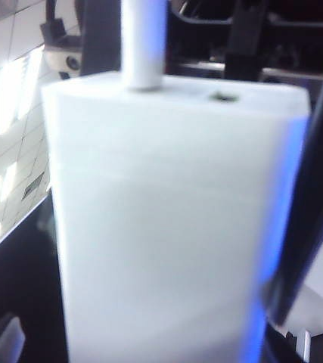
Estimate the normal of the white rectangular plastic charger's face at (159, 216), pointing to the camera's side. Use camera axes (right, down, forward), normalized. (-0.26, 0.37, -0.89)
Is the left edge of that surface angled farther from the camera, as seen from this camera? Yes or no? yes
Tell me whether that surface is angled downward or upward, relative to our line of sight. downward
